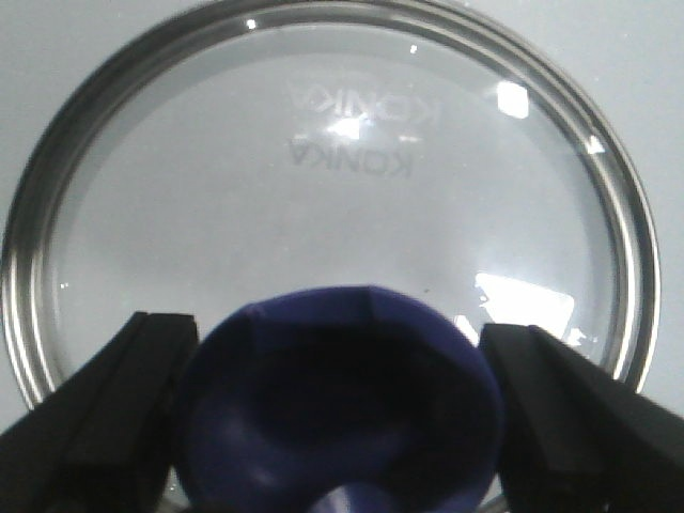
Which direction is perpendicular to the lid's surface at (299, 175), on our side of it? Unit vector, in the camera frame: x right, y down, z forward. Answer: (0.02, 0.27, -0.96)
